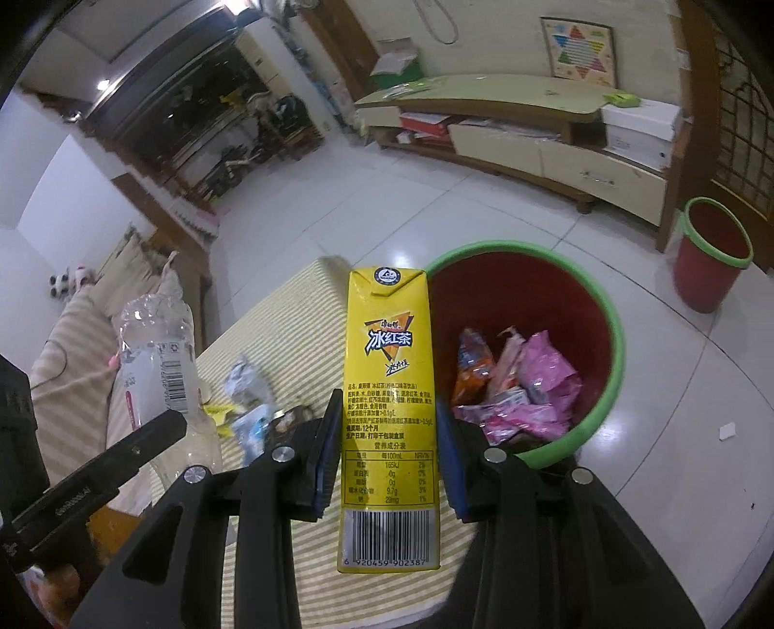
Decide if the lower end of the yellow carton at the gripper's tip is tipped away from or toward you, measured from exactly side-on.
Toward me
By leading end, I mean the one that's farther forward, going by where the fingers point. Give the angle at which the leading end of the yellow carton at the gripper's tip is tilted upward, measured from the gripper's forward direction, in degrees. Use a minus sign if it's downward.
47
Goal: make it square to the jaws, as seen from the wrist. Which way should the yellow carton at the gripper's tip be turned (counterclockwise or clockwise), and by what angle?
0°
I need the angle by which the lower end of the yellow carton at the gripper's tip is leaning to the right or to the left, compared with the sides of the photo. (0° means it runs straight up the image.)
0°
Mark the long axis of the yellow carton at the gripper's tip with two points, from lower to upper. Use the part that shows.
(388, 574) and (389, 267)
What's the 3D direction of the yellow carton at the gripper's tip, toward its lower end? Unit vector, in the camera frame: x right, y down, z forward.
(-0.01, 0.86, -0.51)
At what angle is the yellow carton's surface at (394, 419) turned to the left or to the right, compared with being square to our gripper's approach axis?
To the right by 8°
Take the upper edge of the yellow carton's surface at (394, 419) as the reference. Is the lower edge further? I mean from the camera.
No
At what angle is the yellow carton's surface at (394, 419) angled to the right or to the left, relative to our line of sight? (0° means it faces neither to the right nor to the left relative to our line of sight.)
To the right by 7°
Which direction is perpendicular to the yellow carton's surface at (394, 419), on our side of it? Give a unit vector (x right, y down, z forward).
(0.10, -0.51, -0.85)
